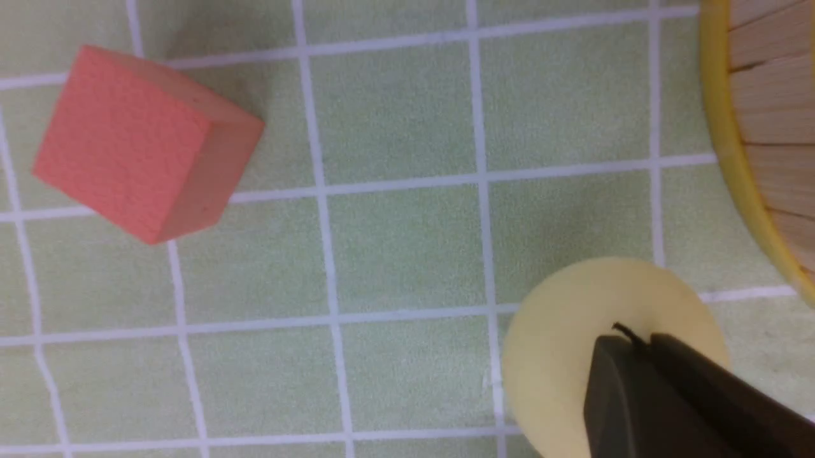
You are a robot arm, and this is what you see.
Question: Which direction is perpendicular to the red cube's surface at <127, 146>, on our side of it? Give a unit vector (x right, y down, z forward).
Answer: x=-0.07, y=0.18, z=-0.98

